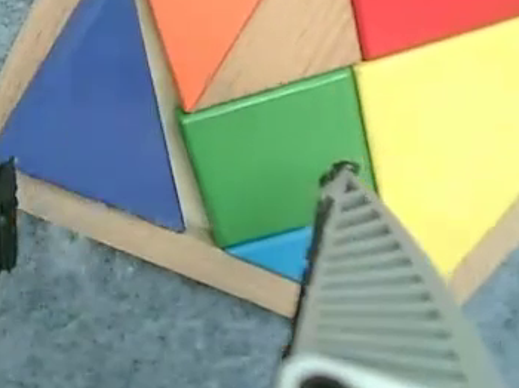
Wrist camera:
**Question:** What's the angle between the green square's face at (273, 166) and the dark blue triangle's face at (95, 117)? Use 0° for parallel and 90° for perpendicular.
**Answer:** 3 deg.

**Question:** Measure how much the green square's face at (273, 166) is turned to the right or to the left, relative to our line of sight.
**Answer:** Right by 16 deg.

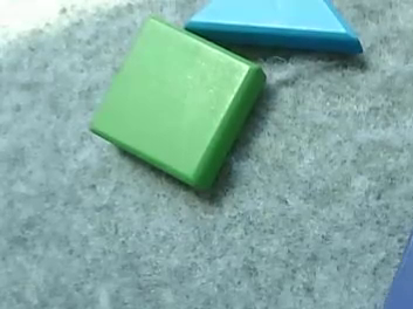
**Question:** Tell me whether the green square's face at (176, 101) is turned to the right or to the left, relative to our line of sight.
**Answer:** Left.

